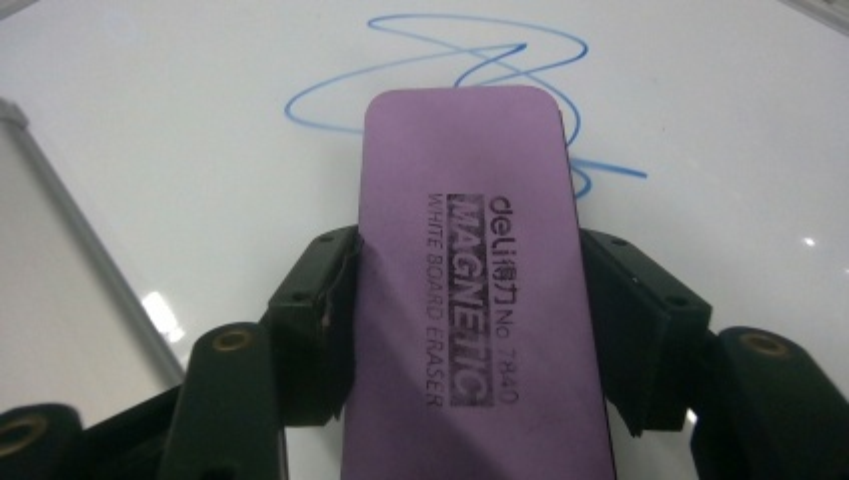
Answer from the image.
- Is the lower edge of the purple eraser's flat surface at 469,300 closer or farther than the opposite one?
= closer
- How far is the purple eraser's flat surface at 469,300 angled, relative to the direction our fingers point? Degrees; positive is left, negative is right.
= 6
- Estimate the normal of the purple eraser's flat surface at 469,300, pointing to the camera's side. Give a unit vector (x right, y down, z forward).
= (-0.07, -0.37, -0.93)
